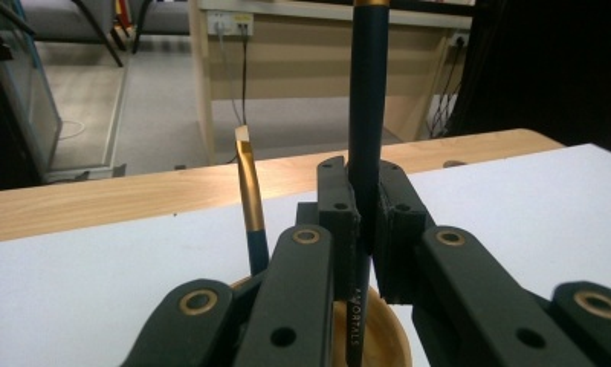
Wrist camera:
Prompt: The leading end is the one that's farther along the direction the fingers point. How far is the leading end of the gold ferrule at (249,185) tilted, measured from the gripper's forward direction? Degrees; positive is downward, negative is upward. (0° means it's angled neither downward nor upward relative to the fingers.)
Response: -70

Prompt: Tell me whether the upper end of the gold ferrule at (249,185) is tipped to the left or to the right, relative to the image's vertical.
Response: To the left

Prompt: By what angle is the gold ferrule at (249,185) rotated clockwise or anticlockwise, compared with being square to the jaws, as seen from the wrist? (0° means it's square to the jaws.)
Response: Anticlockwise by 10 degrees

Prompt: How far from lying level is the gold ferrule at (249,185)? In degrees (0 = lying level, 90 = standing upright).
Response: 52 degrees

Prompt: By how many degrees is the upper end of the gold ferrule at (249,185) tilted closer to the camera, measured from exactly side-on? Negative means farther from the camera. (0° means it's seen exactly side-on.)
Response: -4

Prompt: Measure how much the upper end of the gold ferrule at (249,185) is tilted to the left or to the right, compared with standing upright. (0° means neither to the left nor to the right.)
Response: To the left by 9 degrees

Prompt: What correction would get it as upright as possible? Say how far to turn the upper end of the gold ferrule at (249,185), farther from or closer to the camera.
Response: Turn it closer to the camera by 38 degrees

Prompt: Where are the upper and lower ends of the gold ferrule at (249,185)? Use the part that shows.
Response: (242,140) and (256,230)

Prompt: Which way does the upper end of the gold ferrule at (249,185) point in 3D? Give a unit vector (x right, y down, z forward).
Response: [-0.16, -0.99, 0.05]

